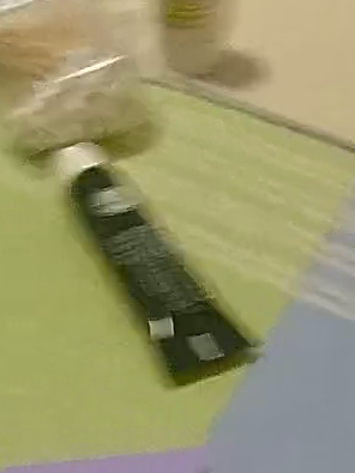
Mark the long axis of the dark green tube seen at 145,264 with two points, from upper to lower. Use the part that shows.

69,150 and 219,380

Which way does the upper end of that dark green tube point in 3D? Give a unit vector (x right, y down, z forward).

(-0.48, -0.70, 0.53)

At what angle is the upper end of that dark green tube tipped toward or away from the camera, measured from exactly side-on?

33 degrees away from the camera.

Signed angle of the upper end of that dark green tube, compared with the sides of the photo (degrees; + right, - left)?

-33

